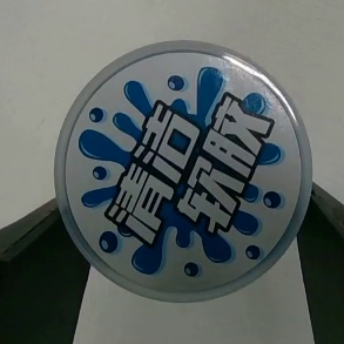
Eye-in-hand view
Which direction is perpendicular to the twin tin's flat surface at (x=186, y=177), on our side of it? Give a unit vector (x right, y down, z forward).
[-0.14, 0.06, -0.99]
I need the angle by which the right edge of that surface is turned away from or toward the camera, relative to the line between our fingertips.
Toward by 3°.
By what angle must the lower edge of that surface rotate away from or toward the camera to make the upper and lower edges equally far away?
Turn it toward the camera by 4°.
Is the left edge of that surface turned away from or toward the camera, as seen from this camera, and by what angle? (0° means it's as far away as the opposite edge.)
Away by 6°.
